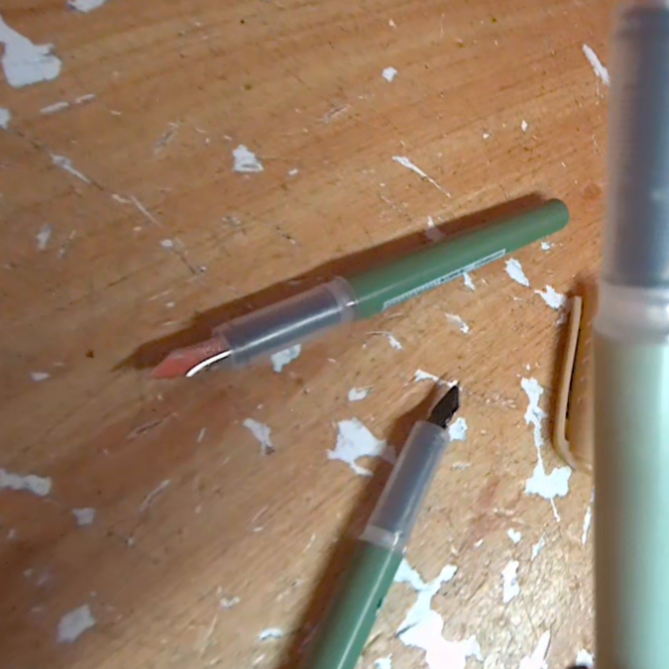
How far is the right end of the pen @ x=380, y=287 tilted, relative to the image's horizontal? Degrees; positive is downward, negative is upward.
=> -22
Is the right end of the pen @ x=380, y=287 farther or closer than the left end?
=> Farther.
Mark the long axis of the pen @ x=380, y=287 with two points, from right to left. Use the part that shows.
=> x=568, y=211 and x=154, y=378
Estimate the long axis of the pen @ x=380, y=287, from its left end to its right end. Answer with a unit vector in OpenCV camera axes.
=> x=0.86, y=-0.38, z=0.36
